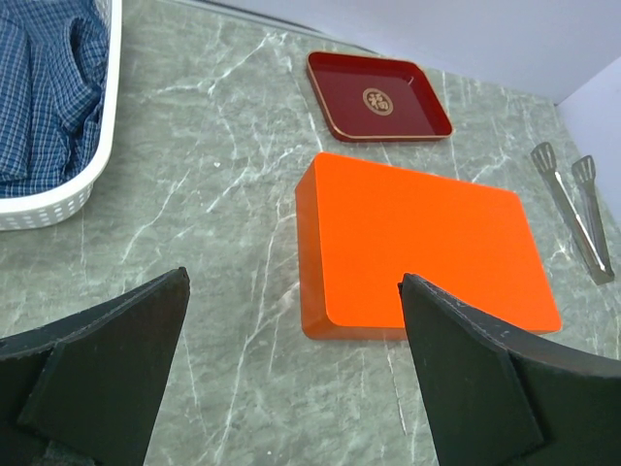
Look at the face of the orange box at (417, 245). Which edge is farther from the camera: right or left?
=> right
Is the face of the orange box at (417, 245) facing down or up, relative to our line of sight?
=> up
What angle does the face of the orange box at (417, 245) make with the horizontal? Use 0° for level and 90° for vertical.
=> 0°
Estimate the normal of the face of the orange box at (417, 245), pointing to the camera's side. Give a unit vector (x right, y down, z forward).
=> x=0.37, y=-0.42, z=-0.83
